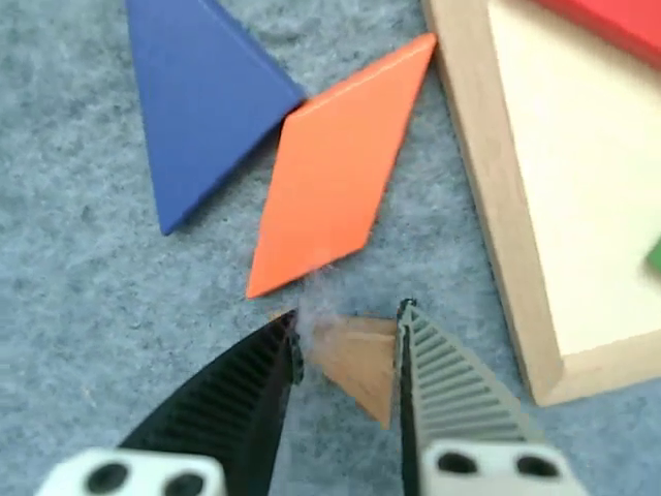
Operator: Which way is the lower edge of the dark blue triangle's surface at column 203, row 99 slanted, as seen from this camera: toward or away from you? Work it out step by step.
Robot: Normal (right, down, forward): [-0.04, 0.45, -0.89]
Result: Away
